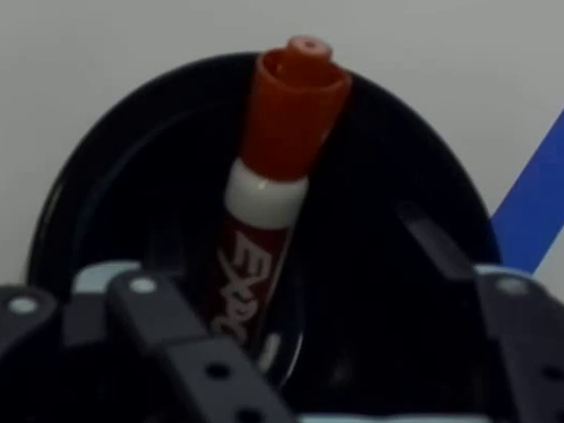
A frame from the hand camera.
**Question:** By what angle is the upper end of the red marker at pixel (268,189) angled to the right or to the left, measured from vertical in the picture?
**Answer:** 15° right.

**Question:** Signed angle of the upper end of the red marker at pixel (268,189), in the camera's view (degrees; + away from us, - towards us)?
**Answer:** -32

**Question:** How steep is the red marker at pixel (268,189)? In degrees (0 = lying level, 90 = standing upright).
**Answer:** 45°.

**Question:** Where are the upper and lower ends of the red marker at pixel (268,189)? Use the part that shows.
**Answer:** (308,36) and (228,341)

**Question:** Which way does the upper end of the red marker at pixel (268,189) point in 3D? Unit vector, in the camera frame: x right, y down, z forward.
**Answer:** (0.23, -0.82, -0.53)

